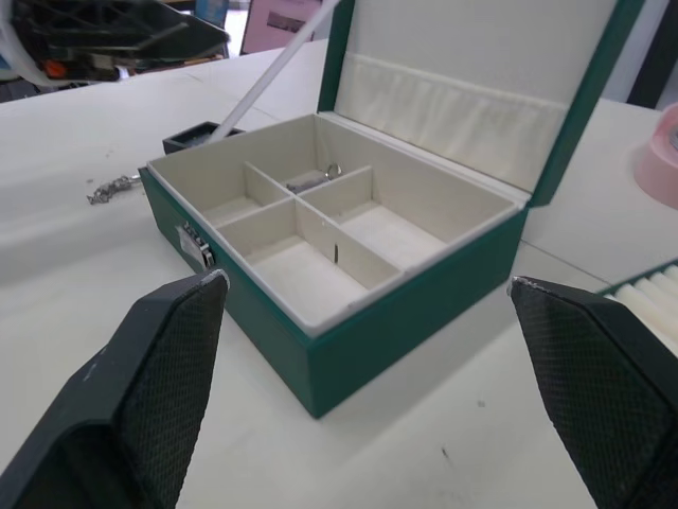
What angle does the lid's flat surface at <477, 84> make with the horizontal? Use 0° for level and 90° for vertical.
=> 75 deg
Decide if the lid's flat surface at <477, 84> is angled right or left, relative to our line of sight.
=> left
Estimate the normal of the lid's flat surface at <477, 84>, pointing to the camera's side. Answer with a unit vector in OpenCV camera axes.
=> (-0.75, 0.18, -0.64)
